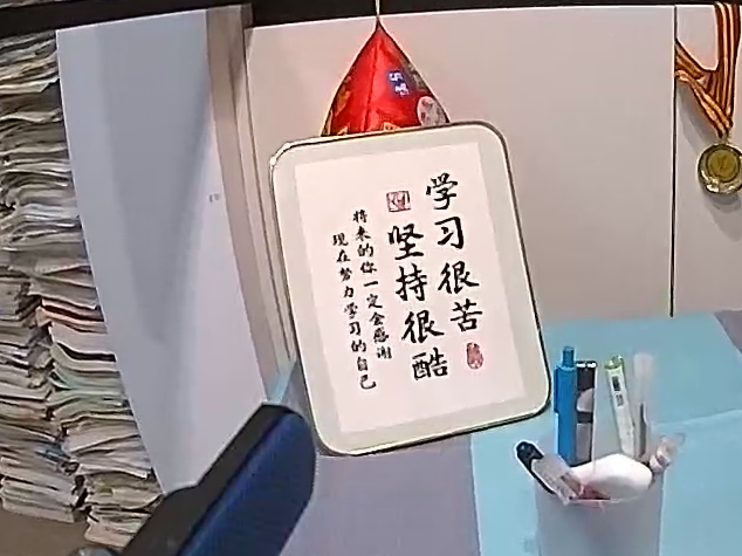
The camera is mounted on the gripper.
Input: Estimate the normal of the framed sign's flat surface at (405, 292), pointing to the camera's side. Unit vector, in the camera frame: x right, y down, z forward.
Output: x=0.07, y=-0.07, z=-1.00
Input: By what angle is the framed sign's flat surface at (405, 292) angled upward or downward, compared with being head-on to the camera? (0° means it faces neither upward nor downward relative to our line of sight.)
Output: upward by 3°
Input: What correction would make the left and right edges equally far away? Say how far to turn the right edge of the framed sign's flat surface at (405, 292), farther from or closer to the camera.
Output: turn it closer to the camera by 7°
